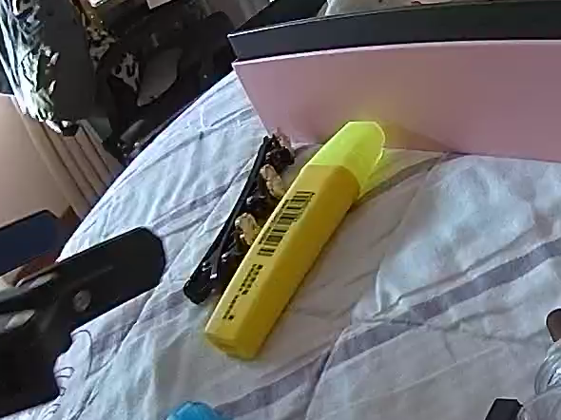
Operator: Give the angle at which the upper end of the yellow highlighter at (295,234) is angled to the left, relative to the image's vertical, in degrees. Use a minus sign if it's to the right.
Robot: -32
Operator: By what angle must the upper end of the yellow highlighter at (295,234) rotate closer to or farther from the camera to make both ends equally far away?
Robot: Turn it closer to the camera by 28 deg.
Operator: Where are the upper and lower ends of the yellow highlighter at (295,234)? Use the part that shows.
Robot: (373,120) and (227,354)
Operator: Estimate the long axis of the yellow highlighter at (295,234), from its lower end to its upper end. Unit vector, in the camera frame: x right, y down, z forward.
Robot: (0.52, -0.72, 0.46)
